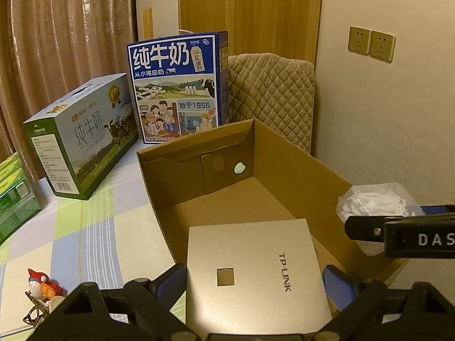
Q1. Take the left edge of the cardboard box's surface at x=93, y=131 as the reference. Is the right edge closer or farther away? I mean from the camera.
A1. farther away

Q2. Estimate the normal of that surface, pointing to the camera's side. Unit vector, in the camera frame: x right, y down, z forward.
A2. x=0.98, y=0.07, z=-0.19

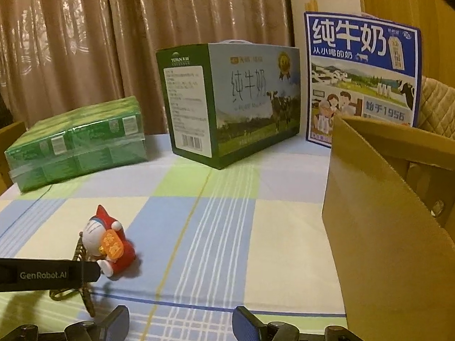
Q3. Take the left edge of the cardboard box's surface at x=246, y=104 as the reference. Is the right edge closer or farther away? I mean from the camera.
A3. farther away

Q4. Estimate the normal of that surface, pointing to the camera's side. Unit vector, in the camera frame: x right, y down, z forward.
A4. x=0.74, y=0.26, z=-0.62

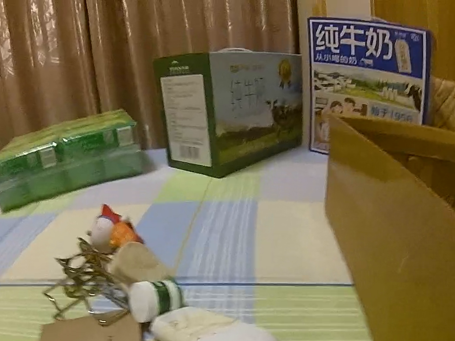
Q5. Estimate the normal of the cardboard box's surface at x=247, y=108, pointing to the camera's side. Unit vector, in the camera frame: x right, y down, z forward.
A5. x=0.76, y=0.17, z=-0.63

